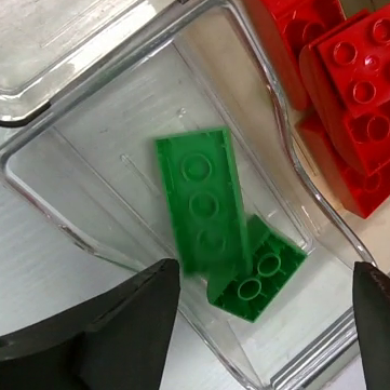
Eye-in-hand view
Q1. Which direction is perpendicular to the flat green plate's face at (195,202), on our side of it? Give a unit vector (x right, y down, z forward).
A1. (-0.07, 0.17, -0.98)

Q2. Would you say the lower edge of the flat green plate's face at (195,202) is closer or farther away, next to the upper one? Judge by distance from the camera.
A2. Farther away

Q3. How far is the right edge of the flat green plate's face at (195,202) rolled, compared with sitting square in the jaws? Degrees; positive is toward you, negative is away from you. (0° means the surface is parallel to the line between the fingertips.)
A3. -7

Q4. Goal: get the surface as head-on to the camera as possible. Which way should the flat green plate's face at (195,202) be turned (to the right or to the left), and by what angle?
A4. Turn it 4° to the right

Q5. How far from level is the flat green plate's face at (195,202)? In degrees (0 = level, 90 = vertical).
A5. 27°

